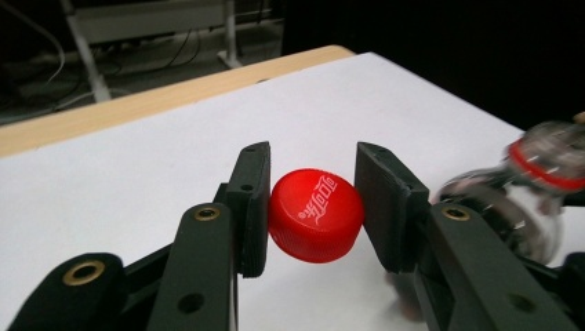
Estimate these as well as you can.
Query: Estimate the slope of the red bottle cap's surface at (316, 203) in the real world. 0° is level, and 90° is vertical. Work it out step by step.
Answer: Normal (right, down, forward): x=0.15, y=-0.71, z=-0.69
Up: x=0.10, y=-0.69, z=-0.71
Result: 4 degrees.
